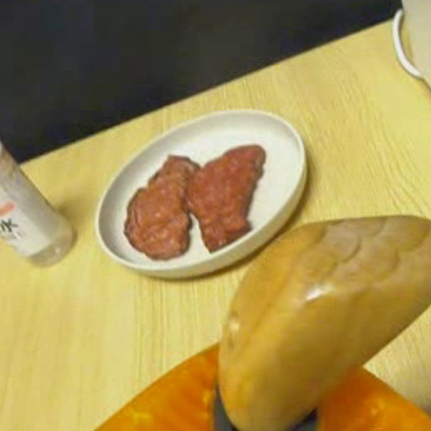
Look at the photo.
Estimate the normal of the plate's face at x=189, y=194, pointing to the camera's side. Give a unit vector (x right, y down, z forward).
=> (-0.41, -0.61, -0.68)
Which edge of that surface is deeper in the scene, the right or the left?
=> left
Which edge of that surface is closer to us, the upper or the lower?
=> lower
